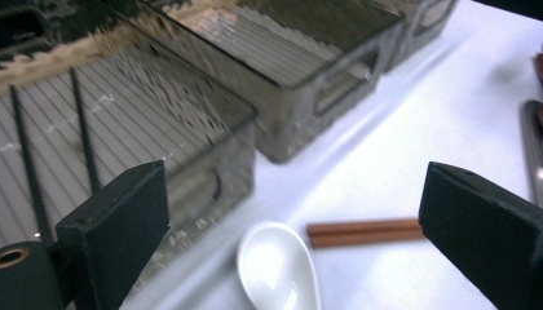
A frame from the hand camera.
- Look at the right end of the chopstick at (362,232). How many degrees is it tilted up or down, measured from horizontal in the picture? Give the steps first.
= Ends: right (421,228); left (308,236)
Result: up by 4 degrees
